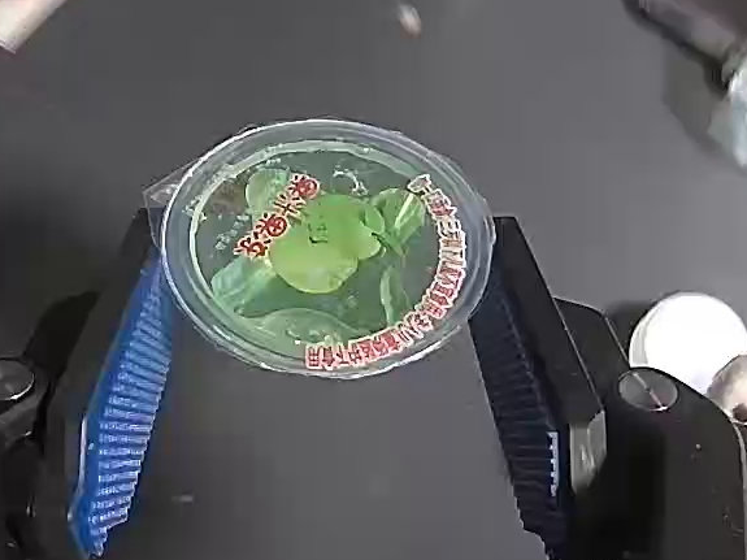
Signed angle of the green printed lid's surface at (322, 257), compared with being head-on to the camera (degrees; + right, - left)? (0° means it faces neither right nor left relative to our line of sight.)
-4
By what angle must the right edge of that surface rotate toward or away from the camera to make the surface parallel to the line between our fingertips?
Turn it 5° away from the camera.
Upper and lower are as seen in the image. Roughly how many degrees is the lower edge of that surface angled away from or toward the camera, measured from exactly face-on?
24° toward.
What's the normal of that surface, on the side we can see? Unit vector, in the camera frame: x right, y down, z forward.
[-0.01, -0.38, -0.92]
